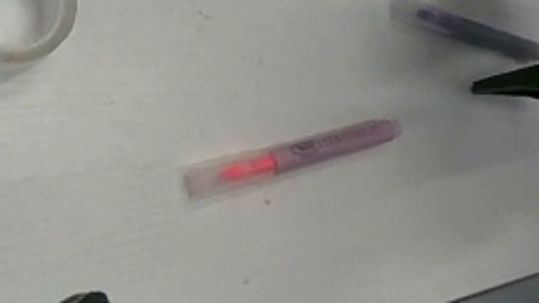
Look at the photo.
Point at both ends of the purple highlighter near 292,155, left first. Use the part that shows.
185,185 and 398,126
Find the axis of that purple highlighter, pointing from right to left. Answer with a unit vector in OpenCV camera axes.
(-0.81, 0.22, -0.54)
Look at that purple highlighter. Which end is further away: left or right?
right
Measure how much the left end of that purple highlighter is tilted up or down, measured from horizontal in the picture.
down by 15 degrees
